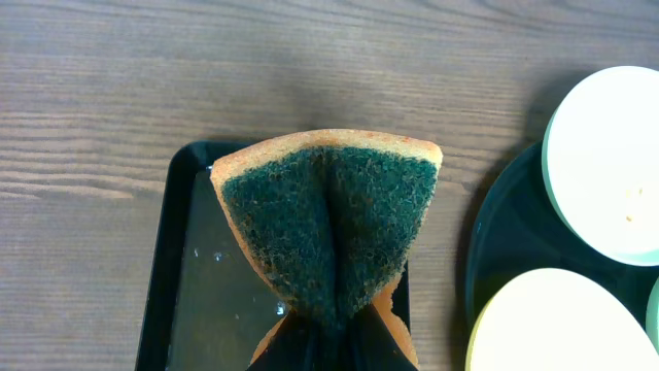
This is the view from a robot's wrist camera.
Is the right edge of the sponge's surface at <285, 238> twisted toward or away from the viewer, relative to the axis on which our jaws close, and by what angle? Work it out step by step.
Normal (right, down, forward): [0.09, 0.12, -0.99]
Line between the fingertips: [1.00, 0.01, -0.01]
Result: 5° away from the viewer
